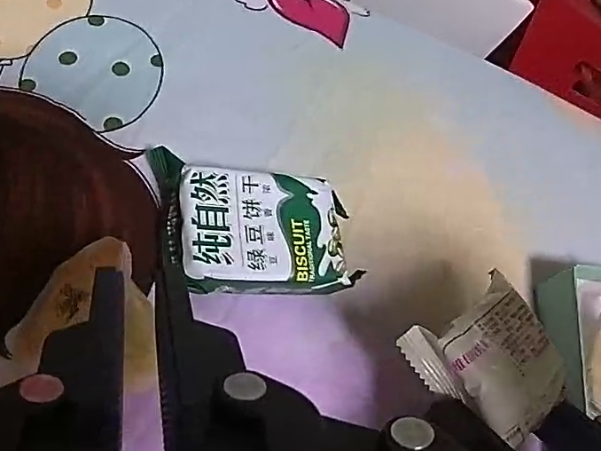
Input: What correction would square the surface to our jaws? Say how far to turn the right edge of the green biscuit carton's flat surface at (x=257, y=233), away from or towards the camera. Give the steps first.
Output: Normal (right, down, forward): [0.49, -0.31, -0.82]
Line between the fingertips: [0.95, -0.02, 0.32]
Result: Turn it towards the camera by 12 degrees
